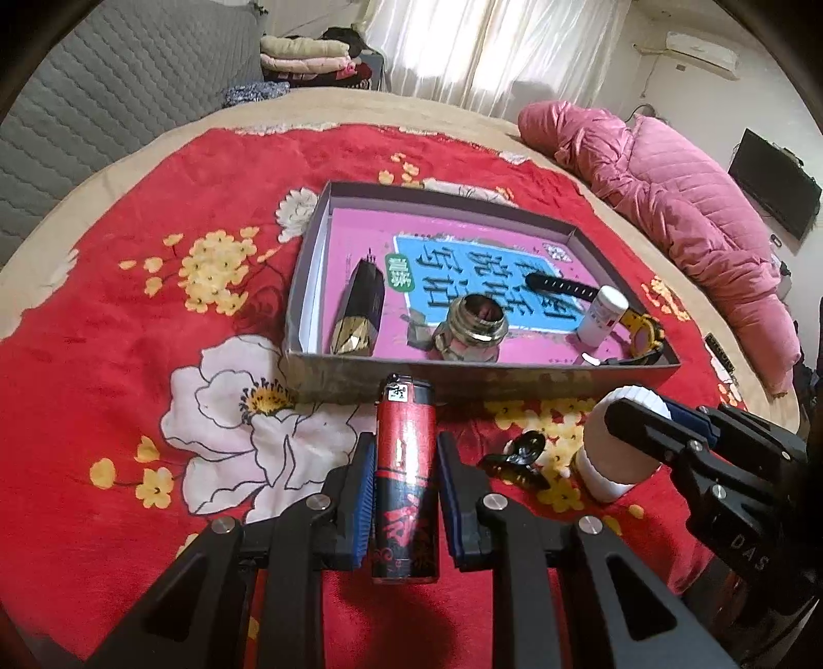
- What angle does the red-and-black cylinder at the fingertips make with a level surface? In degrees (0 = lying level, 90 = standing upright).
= 4 degrees
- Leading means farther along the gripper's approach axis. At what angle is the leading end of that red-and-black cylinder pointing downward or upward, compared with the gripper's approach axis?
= upward by 41 degrees
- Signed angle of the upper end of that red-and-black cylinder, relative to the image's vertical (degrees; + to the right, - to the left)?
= 1
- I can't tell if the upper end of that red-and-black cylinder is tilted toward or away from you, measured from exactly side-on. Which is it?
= away from me
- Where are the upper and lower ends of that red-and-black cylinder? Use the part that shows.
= (406,375) and (402,584)
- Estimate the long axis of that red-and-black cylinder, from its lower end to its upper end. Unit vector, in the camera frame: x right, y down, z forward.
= (0.01, -0.79, 0.61)
